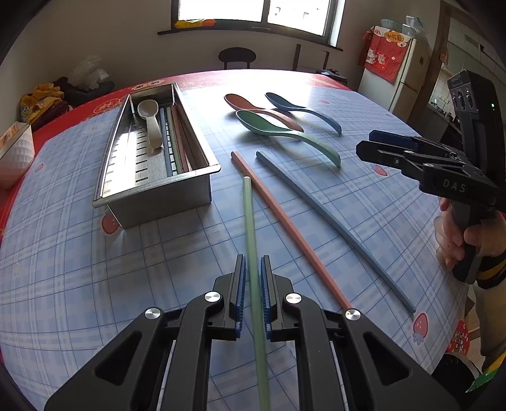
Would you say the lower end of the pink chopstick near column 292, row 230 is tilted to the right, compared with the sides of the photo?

yep

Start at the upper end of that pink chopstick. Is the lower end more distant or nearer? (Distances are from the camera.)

nearer

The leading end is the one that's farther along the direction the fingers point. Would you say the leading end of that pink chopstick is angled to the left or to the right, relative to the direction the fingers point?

left

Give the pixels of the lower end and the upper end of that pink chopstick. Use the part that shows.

column 348, row 310 and column 231, row 151

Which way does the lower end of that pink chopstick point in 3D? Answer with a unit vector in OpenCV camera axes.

x=0.48, y=0.70, z=-0.52

